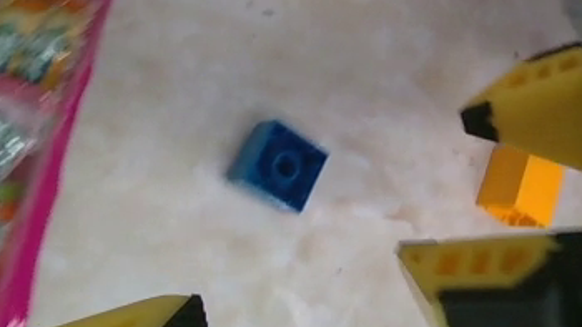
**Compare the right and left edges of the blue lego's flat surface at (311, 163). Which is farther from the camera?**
The right edge.

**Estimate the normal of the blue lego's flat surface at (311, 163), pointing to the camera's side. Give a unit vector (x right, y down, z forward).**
[0.44, -0.01, -0.90]

